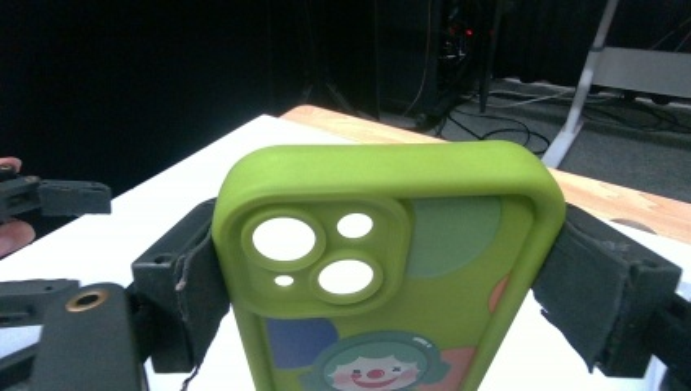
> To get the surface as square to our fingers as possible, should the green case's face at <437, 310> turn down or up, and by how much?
Turn it 15 degrees up
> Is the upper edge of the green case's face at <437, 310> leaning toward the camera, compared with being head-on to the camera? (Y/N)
Y
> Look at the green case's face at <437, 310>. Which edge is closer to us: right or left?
The left edge
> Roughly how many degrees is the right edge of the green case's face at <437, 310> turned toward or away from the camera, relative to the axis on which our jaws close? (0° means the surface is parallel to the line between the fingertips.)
5 degrees away from the camera
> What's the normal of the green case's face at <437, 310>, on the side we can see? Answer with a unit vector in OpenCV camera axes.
(0.08, 0.54, -0.84)
